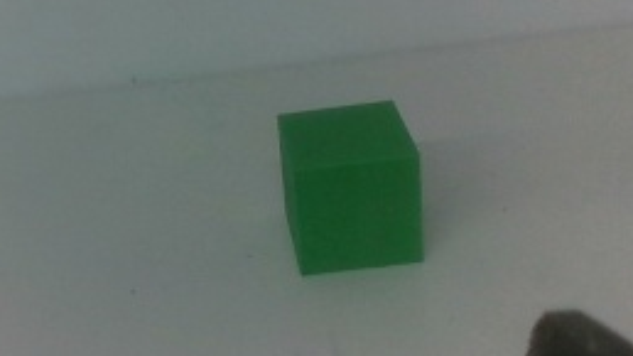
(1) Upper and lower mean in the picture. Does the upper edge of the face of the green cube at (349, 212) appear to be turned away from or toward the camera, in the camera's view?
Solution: Toward
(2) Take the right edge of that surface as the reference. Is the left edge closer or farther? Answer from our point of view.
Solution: Closer
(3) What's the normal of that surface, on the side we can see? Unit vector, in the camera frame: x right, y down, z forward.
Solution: [0.13, 0.50, -0.85]
